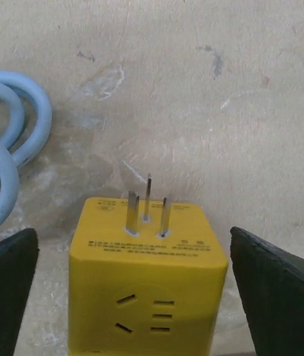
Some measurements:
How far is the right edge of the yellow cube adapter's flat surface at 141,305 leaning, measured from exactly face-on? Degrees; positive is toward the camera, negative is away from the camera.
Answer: -2
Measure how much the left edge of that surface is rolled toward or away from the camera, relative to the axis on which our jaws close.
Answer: 1° toward
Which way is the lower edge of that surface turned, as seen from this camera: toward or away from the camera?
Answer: away
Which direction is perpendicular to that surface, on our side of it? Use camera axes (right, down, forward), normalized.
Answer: (0.06, 0.24, -0.97)
